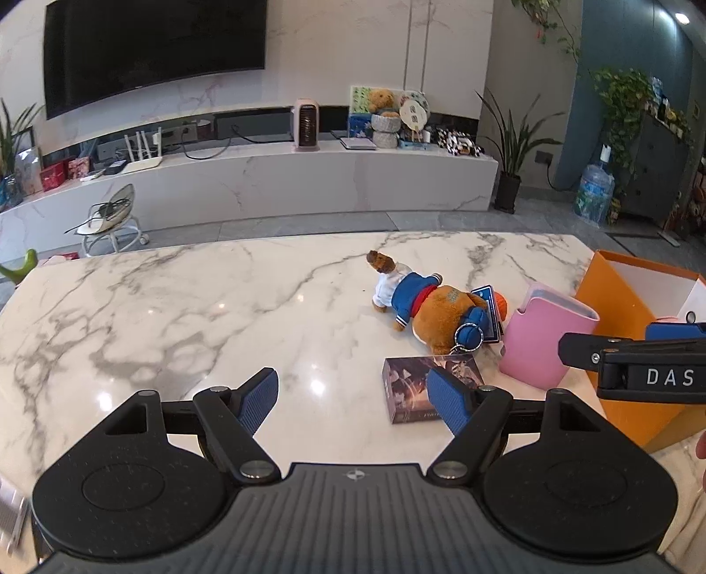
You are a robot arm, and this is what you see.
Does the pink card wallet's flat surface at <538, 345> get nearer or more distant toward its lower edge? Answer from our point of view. more distant
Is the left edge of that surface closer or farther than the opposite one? farther
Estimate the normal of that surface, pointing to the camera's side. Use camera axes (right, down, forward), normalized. [-0.57, 0.45, -0.69]
